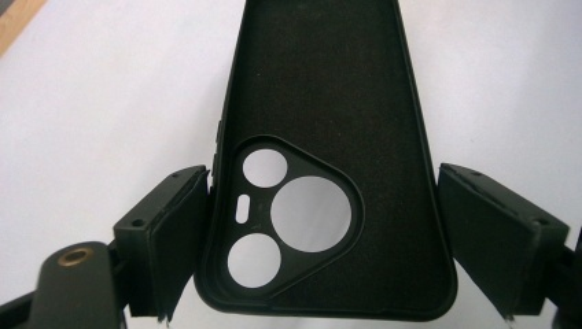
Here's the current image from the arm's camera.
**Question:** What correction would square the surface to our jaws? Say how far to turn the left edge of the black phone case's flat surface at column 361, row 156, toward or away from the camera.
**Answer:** Turn it toward the camera by 6°

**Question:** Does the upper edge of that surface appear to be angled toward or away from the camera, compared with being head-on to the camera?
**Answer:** Away from the camera

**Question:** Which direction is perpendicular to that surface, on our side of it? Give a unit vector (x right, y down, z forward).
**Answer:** x=-0.11, y=-0.47, z=-0.88

